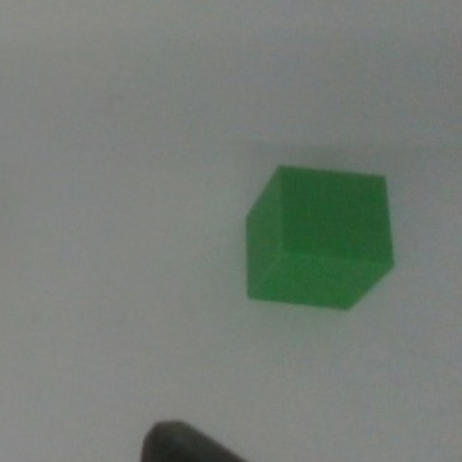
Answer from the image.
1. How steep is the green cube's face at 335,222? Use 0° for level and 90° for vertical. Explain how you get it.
Normal (right, down, forward): [0.23, -0.51, -0.83]
Up: [0.28, -0.52, -0.81]
Result: 3 deg
